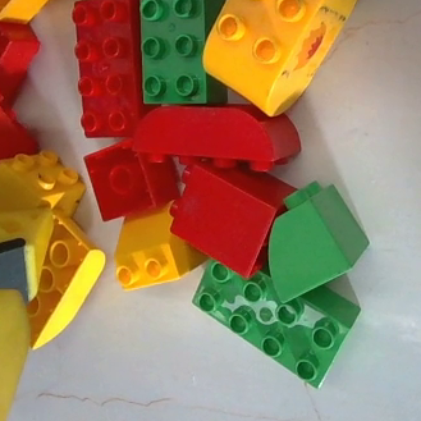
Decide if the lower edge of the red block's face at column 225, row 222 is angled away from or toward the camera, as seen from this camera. away from the camera
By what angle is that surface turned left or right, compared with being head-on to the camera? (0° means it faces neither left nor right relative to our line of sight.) left by 28 degrees
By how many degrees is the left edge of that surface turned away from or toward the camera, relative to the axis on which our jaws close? away from the camera by 24 degrees
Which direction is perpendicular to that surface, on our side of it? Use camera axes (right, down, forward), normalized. x=-0.49, y=0.22, z=-0.85
